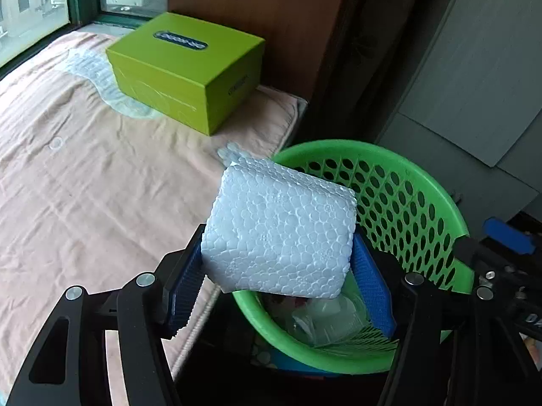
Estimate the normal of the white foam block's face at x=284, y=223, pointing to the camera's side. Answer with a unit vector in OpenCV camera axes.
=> [0.12, -0.36, -0.93]
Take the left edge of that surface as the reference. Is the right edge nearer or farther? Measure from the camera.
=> Farther
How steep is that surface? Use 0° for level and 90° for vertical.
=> 10 deg
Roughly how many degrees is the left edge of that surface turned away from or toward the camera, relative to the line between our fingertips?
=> 8 deg toward
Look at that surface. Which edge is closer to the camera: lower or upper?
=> Lower
